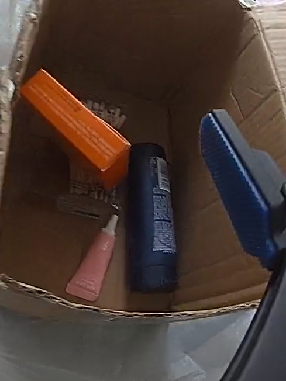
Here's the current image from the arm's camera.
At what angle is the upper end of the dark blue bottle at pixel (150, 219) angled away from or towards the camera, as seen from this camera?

19° away from the camera

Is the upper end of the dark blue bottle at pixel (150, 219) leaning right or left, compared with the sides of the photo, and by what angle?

5° left

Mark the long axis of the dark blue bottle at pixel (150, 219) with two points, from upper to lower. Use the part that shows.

(143, 143) and (155, 294)

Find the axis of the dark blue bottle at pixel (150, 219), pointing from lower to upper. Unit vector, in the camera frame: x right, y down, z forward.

(-0.08, -0.92, 0.38)

